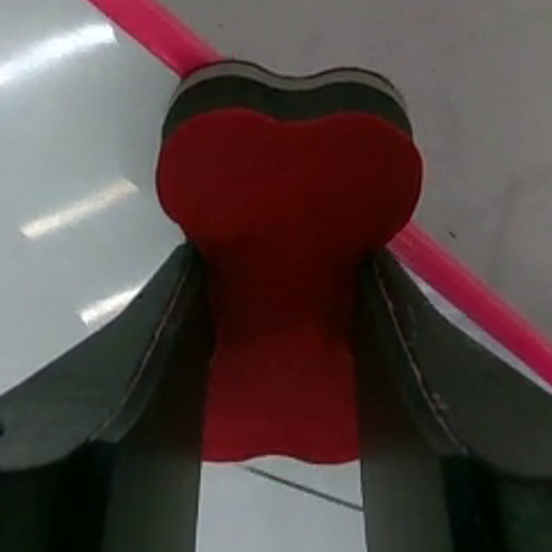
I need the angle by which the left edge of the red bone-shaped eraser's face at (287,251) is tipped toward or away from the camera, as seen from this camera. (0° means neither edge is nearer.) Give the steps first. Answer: Normal (right, down, forward): x=0.03, y=0.59, z=-0.80
Result: 3 degrees toward.
